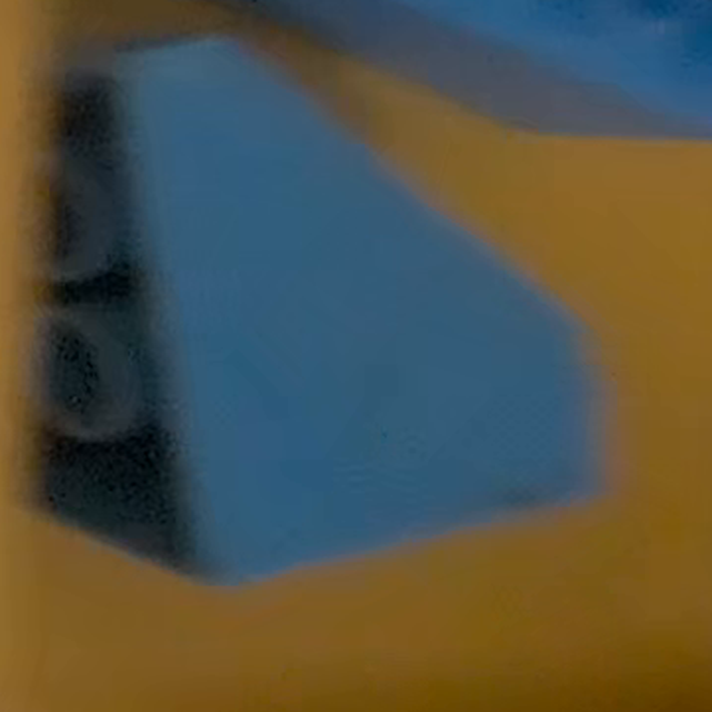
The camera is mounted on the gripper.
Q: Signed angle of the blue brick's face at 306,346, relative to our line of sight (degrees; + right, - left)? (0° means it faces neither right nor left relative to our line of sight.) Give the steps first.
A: Normal (right, down, forward): (0.73, 0.16, -0.67)
Result: 47
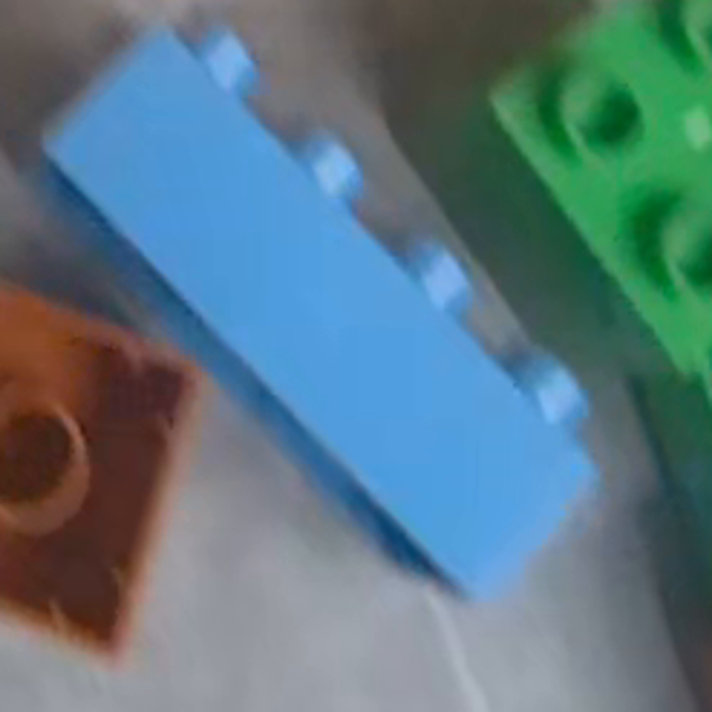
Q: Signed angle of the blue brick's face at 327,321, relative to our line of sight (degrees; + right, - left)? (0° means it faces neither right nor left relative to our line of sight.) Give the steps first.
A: Normal (right, down, forward): (0.21, 0.01, -0.98)
Result: 11
